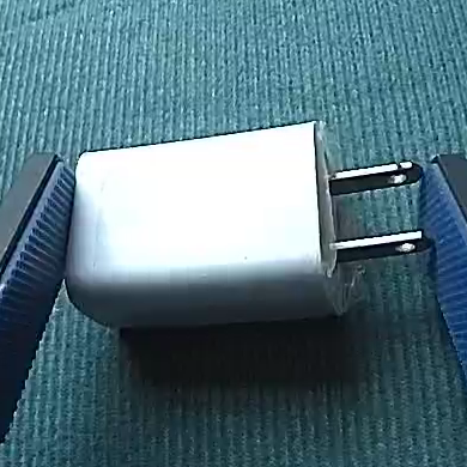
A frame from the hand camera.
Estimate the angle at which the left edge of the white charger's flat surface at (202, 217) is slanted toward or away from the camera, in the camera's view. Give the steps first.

Normal (right, down, forward): (-0.25, -0.27, -0.93)
Result: 18 deg away

